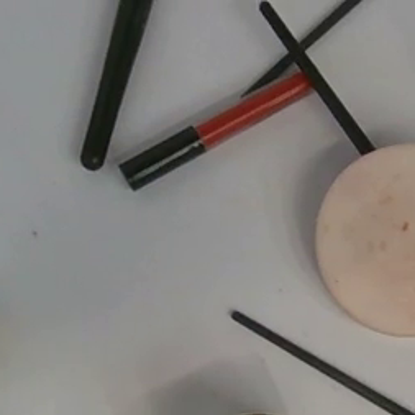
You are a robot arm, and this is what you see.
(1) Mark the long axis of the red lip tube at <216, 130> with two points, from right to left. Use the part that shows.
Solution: <308, 80> and <126, 179>
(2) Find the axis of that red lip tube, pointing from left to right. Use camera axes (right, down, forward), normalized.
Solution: (0.86, -0.48, 0.18)
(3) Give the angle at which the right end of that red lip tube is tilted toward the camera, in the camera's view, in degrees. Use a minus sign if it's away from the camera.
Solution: -14
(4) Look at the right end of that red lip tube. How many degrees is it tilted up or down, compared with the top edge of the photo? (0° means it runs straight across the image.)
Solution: up by 28°
